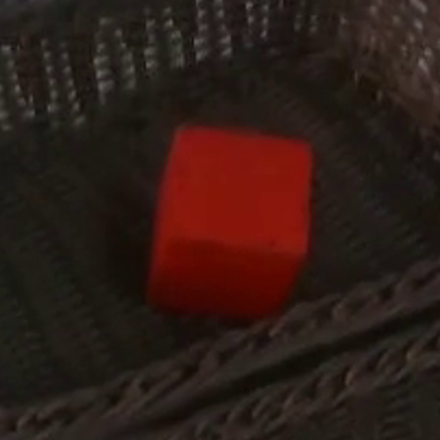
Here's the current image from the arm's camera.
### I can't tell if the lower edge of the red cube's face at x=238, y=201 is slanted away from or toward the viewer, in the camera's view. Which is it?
toward the viewer

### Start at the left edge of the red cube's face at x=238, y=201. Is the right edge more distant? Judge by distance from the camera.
yes

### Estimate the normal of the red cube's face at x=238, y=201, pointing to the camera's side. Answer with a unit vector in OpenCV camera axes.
[0.16, -0.55, -0.82]

